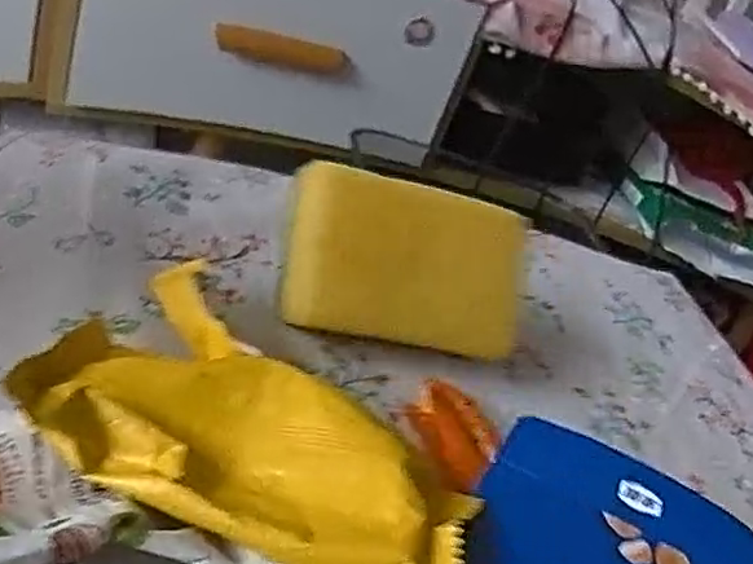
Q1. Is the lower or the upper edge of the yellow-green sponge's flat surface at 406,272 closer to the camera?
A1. the upper edge

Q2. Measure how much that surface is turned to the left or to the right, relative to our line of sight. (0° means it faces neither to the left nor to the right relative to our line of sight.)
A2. 21° to the right

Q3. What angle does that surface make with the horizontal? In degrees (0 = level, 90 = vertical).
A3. 68°

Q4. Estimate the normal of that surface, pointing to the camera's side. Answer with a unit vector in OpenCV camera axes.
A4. (0.32, 0.22, -0.92)

